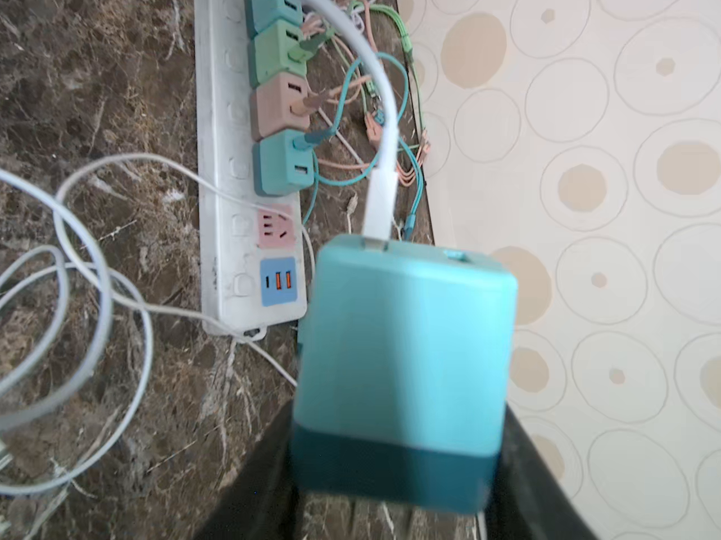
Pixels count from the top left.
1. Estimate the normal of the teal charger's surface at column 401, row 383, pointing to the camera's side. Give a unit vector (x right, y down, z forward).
(-0.09, 0.20, -0.98)
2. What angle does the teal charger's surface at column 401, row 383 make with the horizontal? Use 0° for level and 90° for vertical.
56 degrees
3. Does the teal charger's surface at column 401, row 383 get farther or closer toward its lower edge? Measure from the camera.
Farther
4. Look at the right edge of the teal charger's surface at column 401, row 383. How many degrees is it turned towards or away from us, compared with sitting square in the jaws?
Towards by 1 degree
